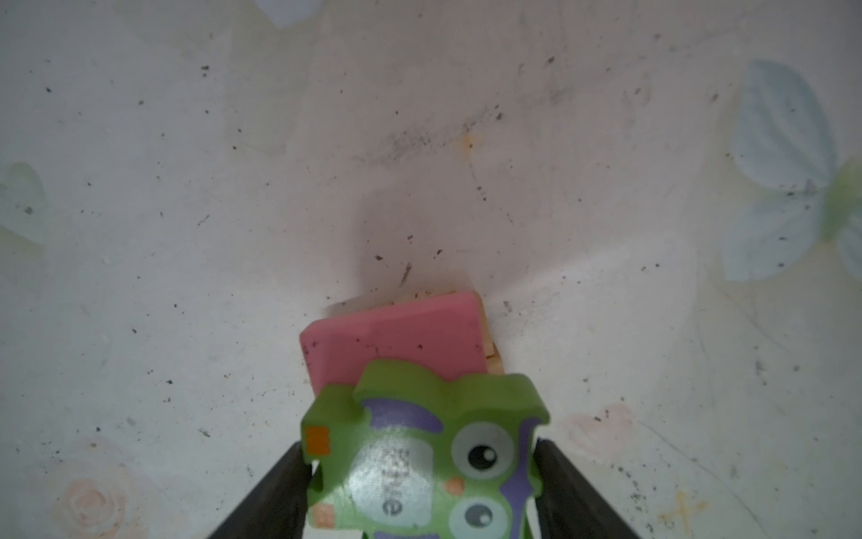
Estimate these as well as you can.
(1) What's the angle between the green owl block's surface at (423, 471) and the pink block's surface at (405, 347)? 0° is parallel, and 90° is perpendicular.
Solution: 0 degrees.
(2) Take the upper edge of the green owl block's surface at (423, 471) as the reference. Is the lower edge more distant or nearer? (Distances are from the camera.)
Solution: More distant.
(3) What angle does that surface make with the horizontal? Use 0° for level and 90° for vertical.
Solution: 3 degrees.
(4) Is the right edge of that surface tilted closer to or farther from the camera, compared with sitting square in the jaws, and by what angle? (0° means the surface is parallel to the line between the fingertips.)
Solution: Closer to the camera by 2 degrees.
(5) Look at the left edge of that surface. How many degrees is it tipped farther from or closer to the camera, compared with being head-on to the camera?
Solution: Farther from the camera by 2 degrees.
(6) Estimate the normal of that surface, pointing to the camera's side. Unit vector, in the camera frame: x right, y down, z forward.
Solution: (0.00, 0.11, -0.99)
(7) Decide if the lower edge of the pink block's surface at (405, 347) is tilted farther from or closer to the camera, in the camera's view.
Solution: Farther from the camera.
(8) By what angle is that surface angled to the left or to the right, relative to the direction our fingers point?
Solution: To the left by 3 degrees.
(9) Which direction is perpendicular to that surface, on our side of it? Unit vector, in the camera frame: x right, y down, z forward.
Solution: (-0.01, 0.12, -0.99)
